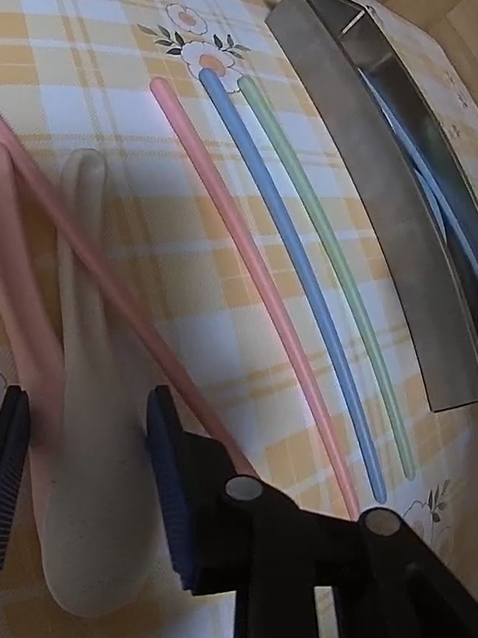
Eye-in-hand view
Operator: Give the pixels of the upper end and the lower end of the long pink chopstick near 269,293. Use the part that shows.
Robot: 153,78 and 356,518
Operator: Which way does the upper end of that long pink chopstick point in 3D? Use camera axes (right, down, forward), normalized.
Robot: (-0.42, -0.91, -0.03)
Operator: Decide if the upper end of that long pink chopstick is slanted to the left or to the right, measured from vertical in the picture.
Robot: left
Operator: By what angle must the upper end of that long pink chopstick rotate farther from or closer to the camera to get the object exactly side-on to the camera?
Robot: turn it farther from the camera by 1°
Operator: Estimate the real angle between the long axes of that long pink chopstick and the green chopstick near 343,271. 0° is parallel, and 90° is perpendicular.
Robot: 4°
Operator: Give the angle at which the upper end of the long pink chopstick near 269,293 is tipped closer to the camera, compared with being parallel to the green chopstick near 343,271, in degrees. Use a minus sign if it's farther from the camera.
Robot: 3
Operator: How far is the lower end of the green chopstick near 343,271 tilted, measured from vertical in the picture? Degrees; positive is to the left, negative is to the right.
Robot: -23
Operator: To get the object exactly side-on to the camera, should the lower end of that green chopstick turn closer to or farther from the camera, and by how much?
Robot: turn it farther from the camera by 2°
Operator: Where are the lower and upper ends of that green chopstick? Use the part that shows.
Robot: 411,478 and 242,77
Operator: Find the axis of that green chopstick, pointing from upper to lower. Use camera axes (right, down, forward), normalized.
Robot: (0.38, 0.92, -0.02)
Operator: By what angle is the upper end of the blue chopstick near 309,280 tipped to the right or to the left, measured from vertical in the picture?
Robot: left by 22°
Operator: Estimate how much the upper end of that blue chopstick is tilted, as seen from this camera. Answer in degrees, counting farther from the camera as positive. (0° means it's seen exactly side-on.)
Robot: 3
